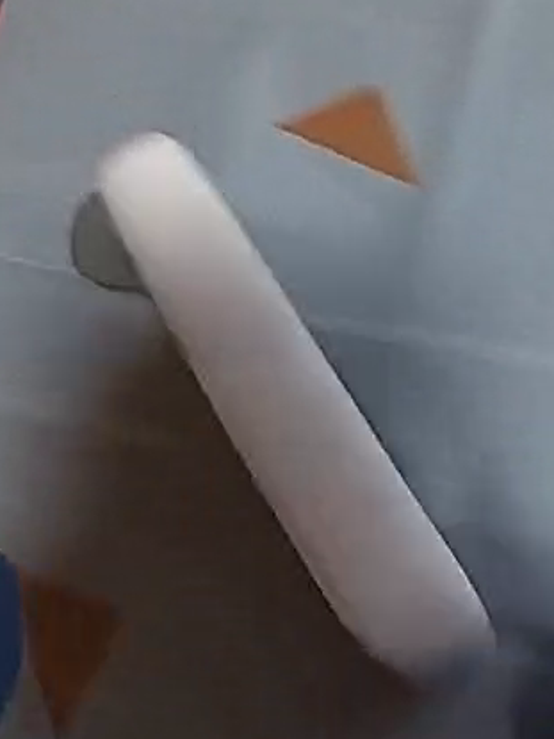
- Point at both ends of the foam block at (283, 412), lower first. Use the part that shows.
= (451, 677) and (121, 143)
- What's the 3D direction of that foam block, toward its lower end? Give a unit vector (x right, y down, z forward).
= (0.49, 0.78, -0.39)
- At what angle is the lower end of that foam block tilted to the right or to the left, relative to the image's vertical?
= To the right by 32 degrees
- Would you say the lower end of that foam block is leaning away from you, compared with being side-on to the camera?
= Nope
